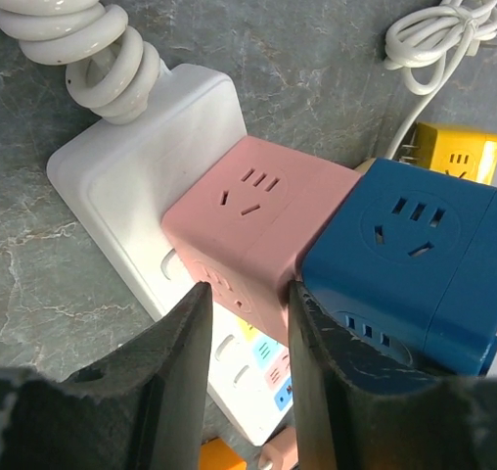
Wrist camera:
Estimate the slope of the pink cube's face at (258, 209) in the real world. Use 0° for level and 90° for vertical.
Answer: 87 deg
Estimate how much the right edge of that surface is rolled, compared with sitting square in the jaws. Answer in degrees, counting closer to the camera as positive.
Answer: 12
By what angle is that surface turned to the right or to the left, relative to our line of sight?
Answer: left by 15 deg
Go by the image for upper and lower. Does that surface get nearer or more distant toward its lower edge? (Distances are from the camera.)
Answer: nearer
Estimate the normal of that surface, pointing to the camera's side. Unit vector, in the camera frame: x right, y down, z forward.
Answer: (-0.22, -0.59, -0.78)
